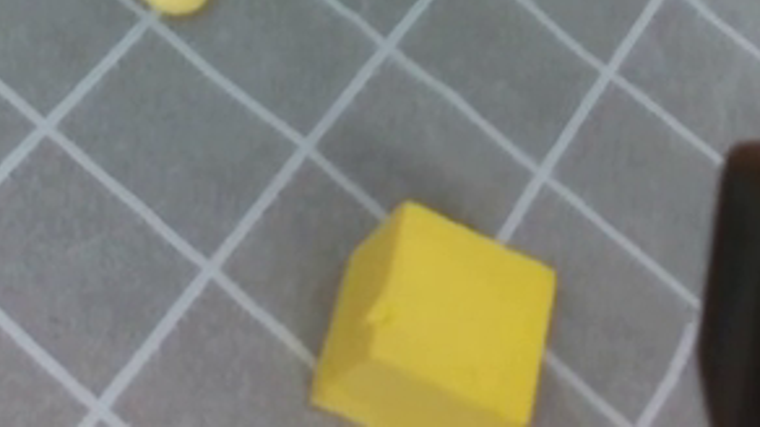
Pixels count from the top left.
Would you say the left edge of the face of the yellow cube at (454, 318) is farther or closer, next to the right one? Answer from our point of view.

Closer

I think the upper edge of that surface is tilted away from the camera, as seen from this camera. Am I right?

Yes

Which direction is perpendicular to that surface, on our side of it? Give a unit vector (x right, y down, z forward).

[0.39, -0.34, -0.85]

